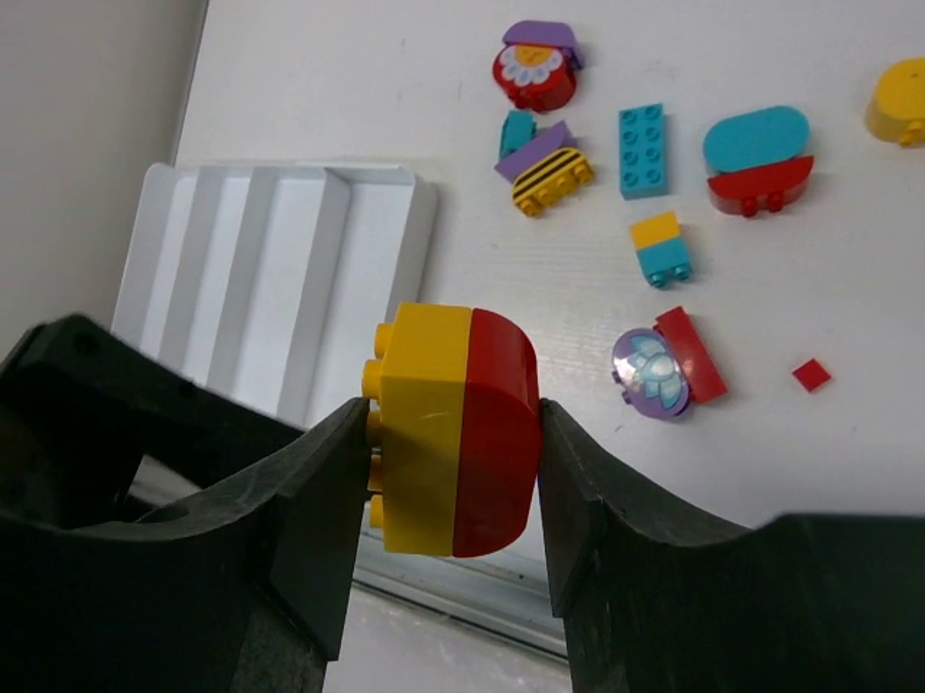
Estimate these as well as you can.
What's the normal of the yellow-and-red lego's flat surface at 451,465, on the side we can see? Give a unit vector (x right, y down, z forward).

x=-0.04, y=0.52, z=-0.85

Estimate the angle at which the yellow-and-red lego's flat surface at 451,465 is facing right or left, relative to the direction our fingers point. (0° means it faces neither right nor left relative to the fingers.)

Left by 1 degree.

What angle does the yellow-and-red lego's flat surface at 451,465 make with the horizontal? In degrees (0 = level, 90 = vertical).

45 degrees.

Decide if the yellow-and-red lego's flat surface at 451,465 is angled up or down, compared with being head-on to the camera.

Down.

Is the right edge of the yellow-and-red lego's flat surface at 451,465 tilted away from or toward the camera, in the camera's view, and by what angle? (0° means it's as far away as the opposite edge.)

Toward the camera by 4 degrees.

